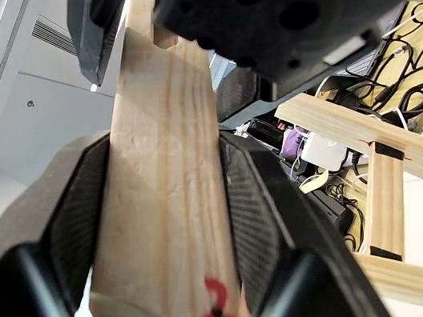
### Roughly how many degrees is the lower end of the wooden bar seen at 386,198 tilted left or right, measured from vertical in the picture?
0 degrees.

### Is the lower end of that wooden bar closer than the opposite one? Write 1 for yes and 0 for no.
1

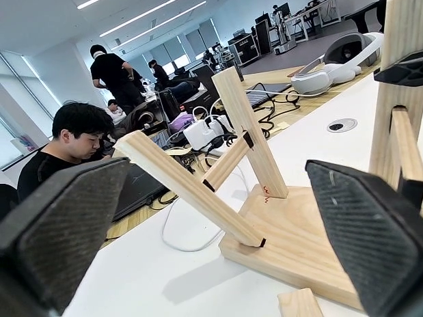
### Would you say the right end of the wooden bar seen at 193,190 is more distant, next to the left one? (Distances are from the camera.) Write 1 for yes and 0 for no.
1

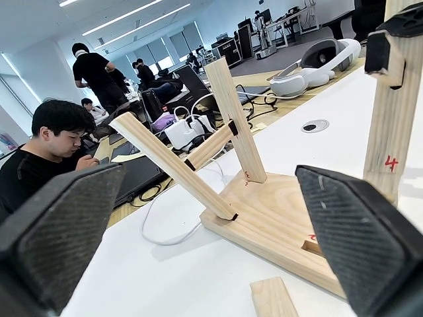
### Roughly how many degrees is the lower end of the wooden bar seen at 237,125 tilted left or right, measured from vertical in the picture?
20 degrees right.

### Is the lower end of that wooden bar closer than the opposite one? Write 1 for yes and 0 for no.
0

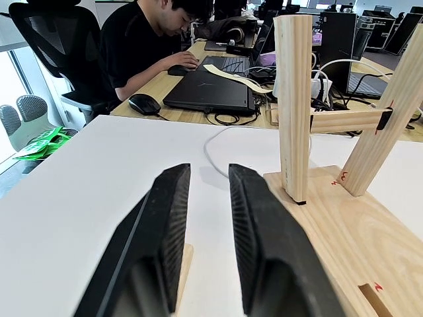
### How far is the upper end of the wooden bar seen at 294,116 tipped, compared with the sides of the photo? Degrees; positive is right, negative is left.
0

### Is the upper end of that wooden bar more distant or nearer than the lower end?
Nearer.

